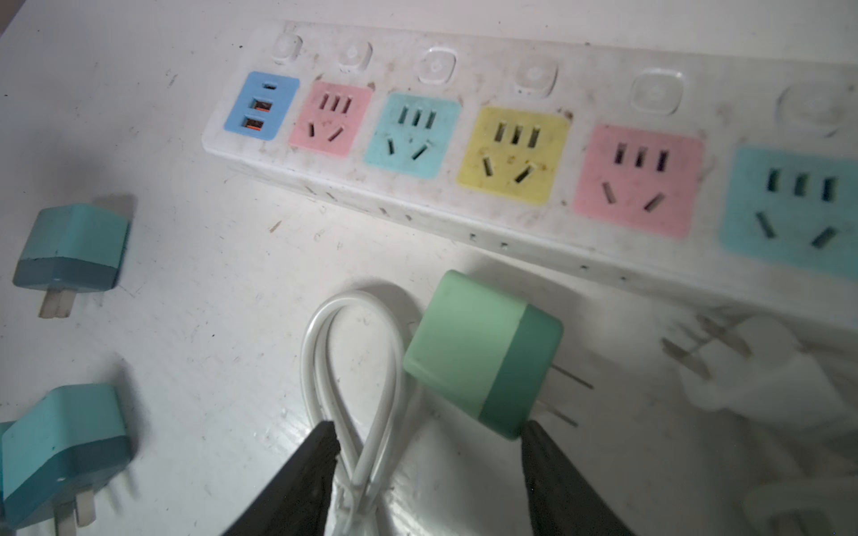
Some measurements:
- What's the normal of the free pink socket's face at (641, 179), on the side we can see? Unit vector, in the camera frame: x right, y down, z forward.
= [-0.23, -0.23, -0.95]
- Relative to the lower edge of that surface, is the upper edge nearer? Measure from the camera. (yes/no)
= no
